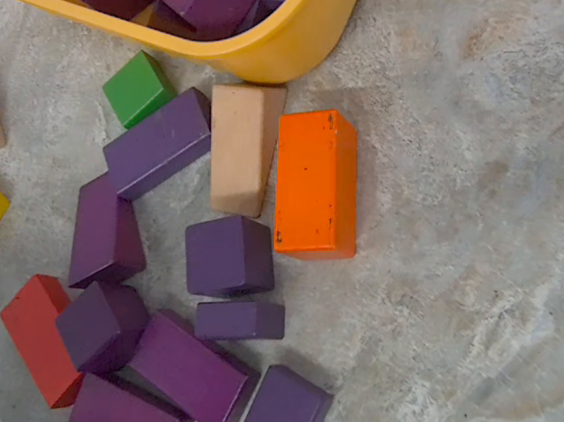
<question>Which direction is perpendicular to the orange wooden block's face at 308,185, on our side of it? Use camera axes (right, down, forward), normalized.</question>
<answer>[-0.38, -0.15, -0.91]</answer>
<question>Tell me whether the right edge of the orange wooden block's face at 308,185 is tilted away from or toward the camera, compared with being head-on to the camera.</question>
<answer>Toward</answer>
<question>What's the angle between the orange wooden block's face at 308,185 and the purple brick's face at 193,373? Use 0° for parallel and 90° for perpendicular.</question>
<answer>3°</answer>
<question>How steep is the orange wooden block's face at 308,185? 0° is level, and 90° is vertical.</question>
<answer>5°</answer>
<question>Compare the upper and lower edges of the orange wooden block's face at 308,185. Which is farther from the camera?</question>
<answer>Upper</answer>
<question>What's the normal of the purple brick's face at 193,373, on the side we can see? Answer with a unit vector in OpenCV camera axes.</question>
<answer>[-0.42, -0.12, -0.90]</answer>
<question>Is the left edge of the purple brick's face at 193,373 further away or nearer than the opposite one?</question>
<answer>Further away</answer>
